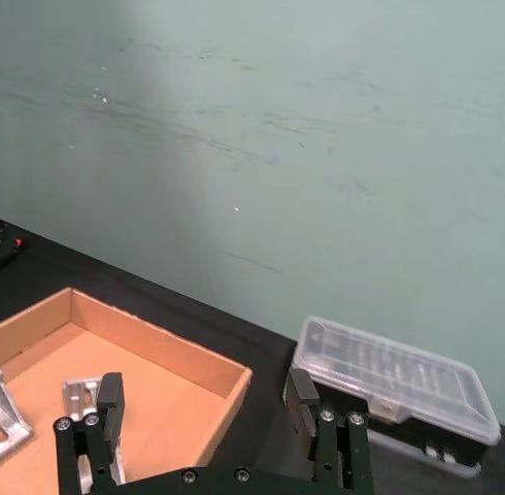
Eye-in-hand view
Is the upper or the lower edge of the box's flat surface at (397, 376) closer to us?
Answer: lower
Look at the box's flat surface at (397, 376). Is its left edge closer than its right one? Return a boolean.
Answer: true
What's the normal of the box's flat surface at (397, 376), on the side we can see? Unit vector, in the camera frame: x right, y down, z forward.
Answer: (0.22, -0.88, -0.42)
